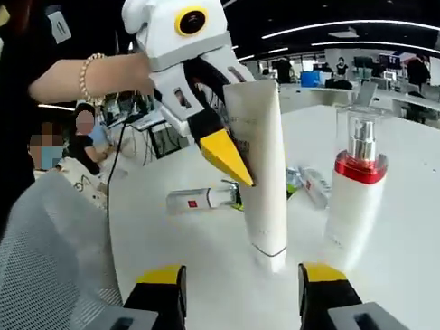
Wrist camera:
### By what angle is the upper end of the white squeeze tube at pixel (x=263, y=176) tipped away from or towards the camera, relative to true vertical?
3 degrees away

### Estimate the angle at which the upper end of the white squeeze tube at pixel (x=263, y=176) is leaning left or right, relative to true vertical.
1 degree right

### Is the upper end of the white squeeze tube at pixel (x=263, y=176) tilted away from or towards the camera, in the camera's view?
towards

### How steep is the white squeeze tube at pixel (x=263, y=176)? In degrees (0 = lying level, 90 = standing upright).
87 degrees

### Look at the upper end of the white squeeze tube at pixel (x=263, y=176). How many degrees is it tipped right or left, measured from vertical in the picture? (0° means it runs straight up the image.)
6 degrees left

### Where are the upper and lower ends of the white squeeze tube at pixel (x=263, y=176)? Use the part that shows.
(x=251, y=81) and (x=271, y=272)

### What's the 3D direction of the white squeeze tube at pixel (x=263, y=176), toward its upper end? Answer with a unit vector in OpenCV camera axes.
x=-0.19, y=-0.92, z=-0.35

